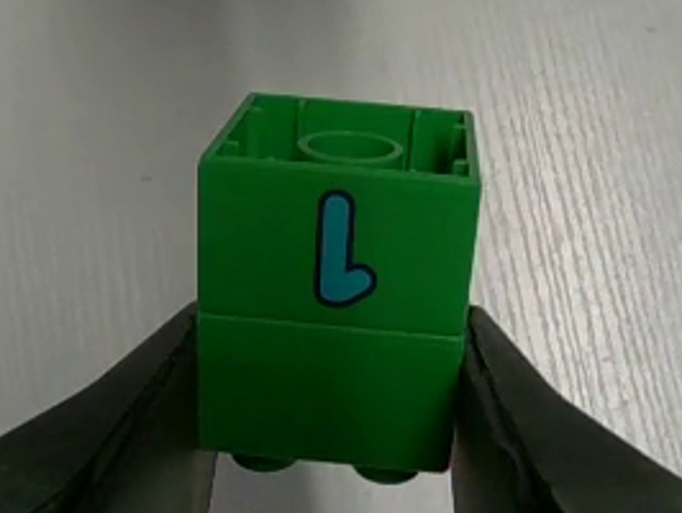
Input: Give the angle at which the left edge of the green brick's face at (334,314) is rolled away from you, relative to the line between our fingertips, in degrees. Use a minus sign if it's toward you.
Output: 2
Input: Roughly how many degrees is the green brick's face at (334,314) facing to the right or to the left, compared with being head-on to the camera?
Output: 4° left
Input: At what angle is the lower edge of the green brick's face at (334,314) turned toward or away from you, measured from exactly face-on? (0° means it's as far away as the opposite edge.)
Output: 26° away
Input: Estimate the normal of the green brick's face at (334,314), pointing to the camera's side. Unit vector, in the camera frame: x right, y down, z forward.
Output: [-0.06, 0.38, -0.92]
